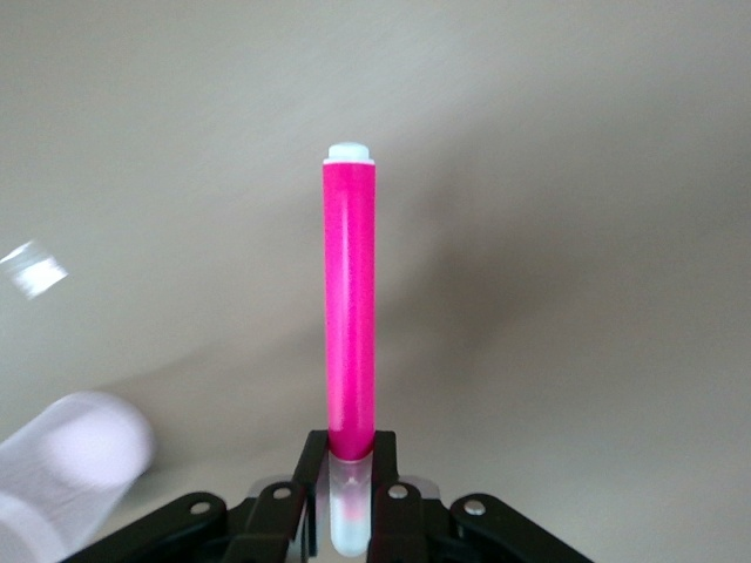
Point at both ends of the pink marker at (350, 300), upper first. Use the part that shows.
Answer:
(348, 143) and (352, 460)
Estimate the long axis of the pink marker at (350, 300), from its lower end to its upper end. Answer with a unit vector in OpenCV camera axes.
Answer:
[0.00, -0.98, -0.17]
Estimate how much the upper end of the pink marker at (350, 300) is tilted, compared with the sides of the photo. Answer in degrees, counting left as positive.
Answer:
1
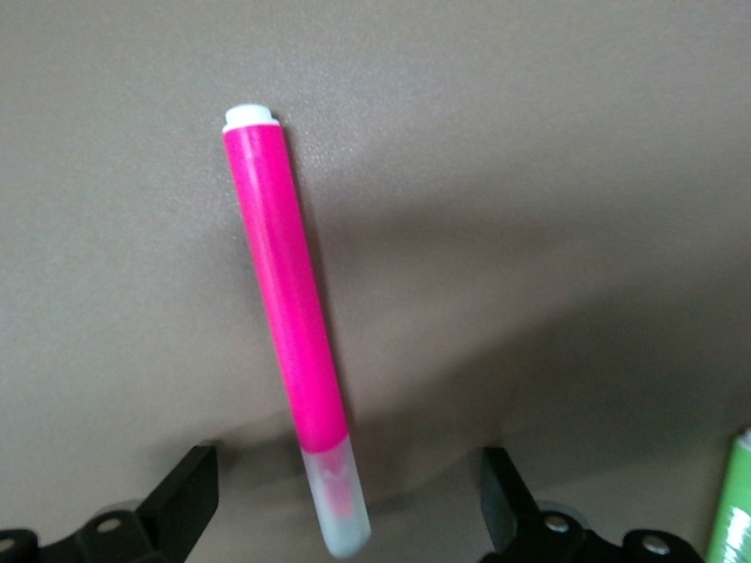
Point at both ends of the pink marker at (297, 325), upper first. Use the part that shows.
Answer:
(245, 104) and (353, 554)
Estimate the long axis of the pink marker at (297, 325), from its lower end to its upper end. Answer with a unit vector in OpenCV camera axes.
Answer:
[-0.19, -0.96, -0.20]
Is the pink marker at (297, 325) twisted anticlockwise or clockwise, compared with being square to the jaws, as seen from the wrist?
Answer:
Anticlockwise.
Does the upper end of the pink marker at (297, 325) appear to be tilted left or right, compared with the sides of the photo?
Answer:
Left.
